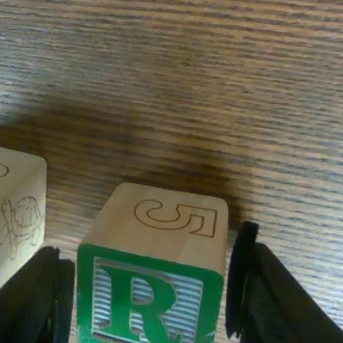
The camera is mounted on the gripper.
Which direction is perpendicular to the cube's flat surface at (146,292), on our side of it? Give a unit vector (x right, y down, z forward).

[-0.11, 0.31, -0.94]

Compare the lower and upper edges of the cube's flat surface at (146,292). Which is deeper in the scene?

The lower edge

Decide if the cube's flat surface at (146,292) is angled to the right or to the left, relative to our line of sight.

To the left

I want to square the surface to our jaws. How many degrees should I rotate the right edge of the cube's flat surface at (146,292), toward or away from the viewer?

Turn it away from the viewer by 12°

